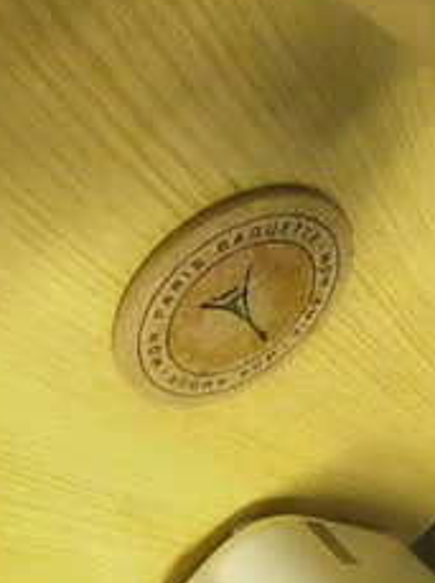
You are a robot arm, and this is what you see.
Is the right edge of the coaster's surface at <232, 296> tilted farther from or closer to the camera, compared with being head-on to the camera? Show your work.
Normal (right, down, forward): x=0.54, y=0.55, z=-0.64
Result: Farther.
